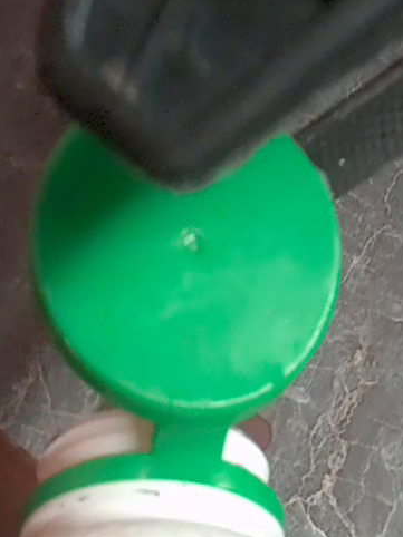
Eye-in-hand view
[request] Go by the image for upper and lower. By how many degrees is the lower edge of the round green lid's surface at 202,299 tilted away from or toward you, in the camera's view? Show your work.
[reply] Normal (right, down, forward): (0.20, -0.34, -0.92)
Result: Toward by 19 degrees.
